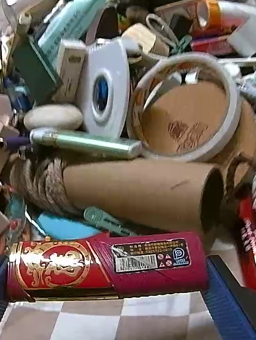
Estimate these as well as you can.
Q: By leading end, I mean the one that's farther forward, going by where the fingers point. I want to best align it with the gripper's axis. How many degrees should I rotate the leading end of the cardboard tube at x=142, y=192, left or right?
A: Turn it right by 50 deg.
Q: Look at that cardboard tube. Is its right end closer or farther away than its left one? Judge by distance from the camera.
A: Closer.
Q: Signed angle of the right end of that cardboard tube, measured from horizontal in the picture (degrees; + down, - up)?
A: 8
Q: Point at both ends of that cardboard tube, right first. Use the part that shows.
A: x=221, y=203 and x=62, y=180
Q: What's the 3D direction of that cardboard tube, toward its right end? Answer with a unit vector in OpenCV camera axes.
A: x=0.81, y=0.08, z=-0.58
